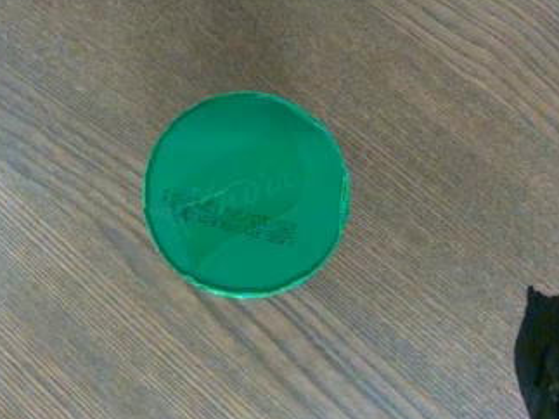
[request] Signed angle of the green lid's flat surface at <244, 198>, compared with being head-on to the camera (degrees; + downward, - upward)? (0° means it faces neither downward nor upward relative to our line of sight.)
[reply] -3
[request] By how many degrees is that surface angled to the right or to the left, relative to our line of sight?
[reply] 0°
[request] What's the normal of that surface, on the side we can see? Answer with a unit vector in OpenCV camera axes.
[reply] (0.06, -0.04, -1.00)
